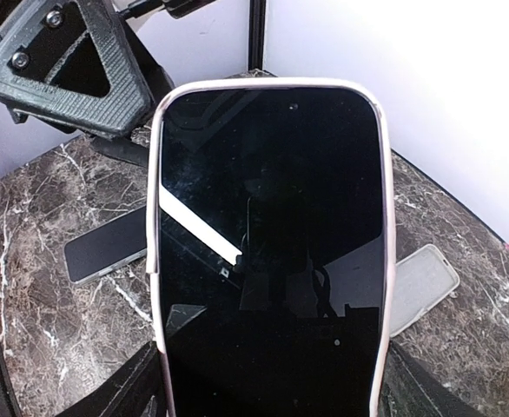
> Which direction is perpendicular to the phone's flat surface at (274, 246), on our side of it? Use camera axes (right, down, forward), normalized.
(-0.06, -0.05, -1.00)
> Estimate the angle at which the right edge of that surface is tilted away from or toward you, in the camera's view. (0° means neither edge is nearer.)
0°
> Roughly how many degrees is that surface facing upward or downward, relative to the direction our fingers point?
up by 28°
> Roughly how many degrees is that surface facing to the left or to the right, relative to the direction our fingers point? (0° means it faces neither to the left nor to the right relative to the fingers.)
0°
